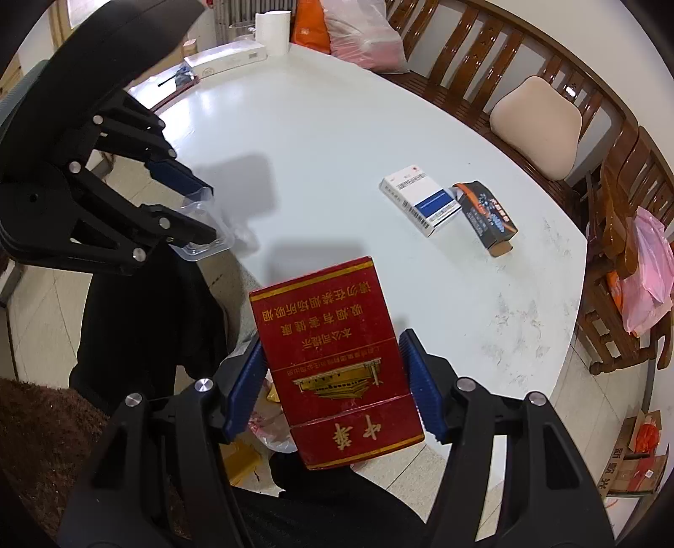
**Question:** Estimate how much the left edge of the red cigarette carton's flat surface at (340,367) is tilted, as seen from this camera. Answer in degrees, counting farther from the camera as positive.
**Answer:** 0

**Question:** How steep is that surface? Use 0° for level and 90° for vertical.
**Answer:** 12 deg

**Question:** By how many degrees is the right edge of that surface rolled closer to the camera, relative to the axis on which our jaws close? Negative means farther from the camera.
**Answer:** 1

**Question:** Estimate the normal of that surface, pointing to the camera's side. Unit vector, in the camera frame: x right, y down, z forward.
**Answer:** (-0.02, -0.23, -0.97)

